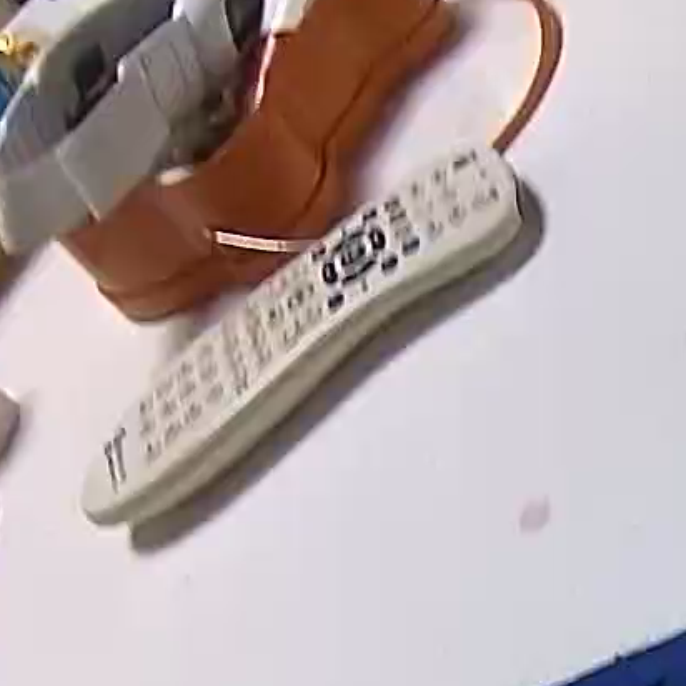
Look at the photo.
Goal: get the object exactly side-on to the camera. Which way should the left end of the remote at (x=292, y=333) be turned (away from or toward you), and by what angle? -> turn it 10° toward me
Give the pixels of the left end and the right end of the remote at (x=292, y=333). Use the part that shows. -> (x=95, y=525) and (x=510, y=163)
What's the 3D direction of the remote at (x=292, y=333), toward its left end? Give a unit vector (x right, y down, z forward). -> x=-0.79, y=0.60, z=0.14
